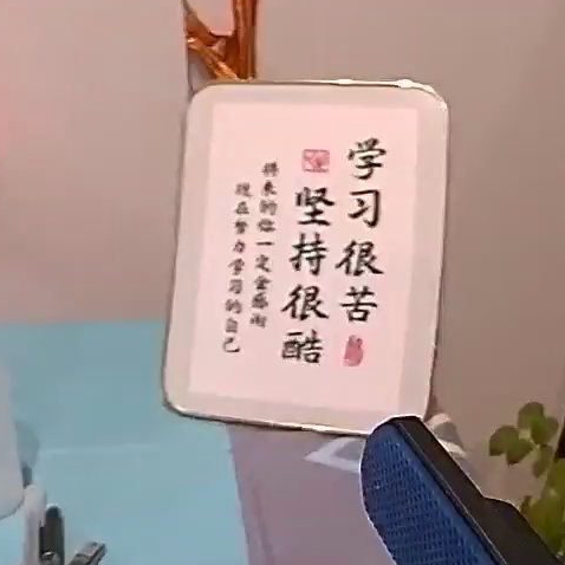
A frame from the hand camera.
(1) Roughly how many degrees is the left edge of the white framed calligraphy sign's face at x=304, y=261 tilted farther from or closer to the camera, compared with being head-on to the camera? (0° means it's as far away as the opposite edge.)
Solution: farther by 6°
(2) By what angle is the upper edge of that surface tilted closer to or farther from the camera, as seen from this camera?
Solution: farther by 2°
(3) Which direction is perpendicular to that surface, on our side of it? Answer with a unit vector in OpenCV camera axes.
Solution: (-0.14, -0.01, -0.99)
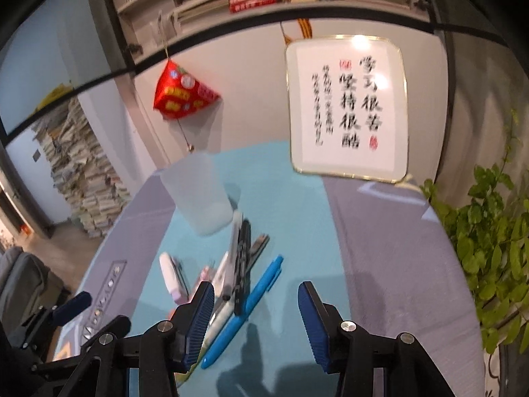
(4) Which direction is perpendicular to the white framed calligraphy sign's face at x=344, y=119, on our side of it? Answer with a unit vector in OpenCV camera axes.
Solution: (-0.44, 0.24, -0.87)
